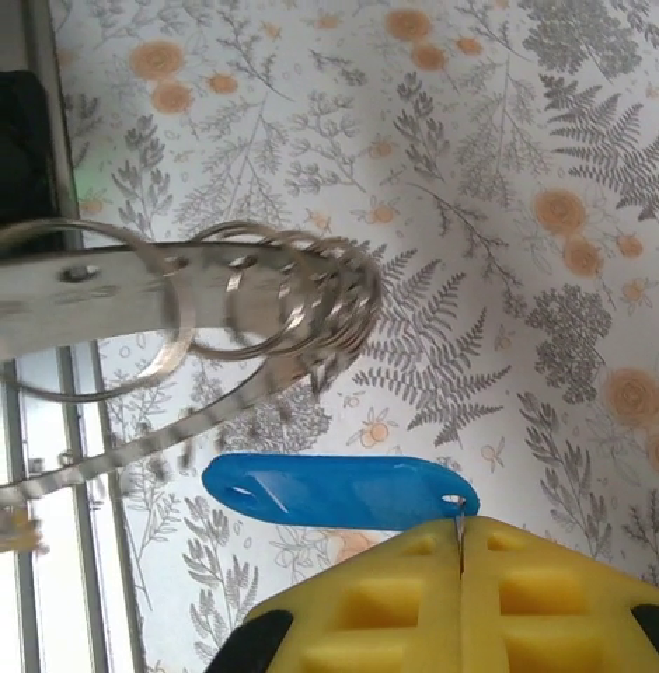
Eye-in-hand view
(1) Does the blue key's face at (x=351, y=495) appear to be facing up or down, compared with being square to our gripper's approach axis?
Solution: Down.
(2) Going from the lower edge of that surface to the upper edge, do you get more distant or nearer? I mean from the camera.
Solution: Nearer.
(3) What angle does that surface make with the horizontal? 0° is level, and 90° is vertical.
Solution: 60°.
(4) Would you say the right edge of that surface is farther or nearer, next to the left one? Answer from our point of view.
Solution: Nearer.
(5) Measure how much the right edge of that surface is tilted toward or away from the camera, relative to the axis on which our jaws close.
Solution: Toward by 11°.
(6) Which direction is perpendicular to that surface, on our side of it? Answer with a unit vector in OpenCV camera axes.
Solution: [-0.34, 0.58, -0.74]
